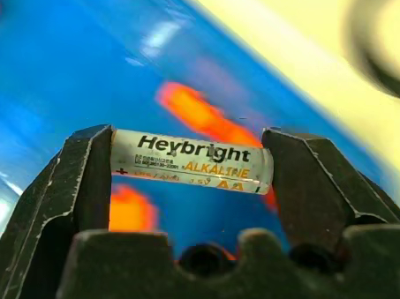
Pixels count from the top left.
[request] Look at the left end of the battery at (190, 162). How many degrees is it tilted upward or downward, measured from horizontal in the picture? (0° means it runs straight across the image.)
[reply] 10° up
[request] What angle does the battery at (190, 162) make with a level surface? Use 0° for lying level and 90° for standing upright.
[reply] 7°
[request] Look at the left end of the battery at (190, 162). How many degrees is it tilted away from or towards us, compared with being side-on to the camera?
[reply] 3° towards
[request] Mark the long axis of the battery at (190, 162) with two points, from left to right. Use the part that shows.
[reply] (110, 148) and (272, 177)
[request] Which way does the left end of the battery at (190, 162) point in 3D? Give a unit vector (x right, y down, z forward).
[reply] x=-0.98, y=-0.17, z=-0.07
